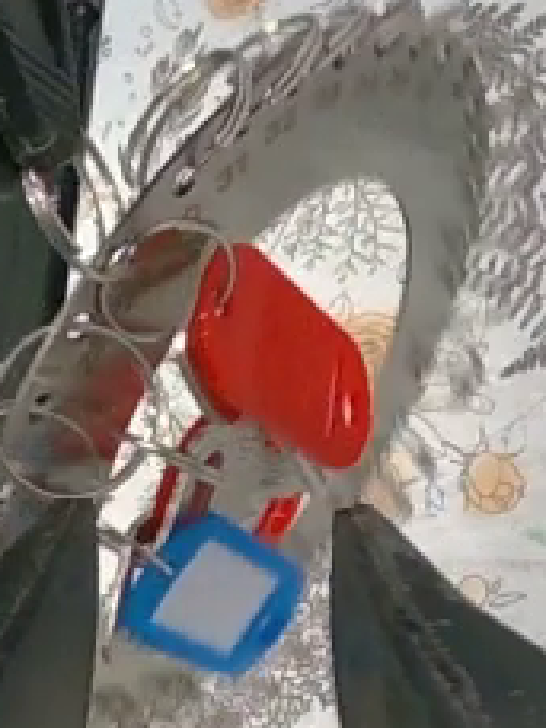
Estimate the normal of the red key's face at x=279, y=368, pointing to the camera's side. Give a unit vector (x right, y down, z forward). [0.80, -0.02, -0.61]
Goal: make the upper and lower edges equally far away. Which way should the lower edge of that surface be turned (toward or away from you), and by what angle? Turn it 1 deg away from me.
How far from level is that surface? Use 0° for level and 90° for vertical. 79 deg.
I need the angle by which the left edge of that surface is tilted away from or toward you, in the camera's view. 53 deg toward me.
